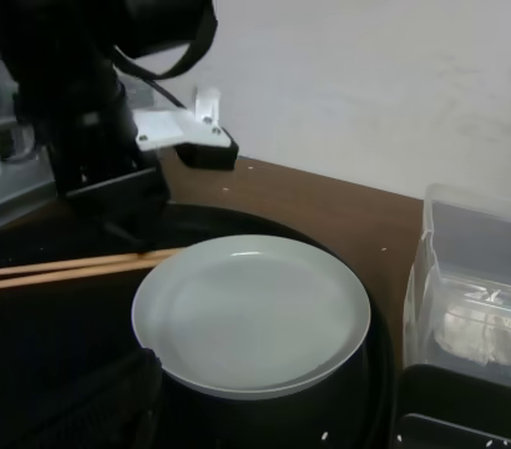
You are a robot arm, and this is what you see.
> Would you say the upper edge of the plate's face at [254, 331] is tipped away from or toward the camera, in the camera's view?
Away
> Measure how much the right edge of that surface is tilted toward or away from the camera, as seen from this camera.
2° away
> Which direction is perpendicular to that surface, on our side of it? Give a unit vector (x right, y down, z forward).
x=0.04, y=-0.85, z=-0.53
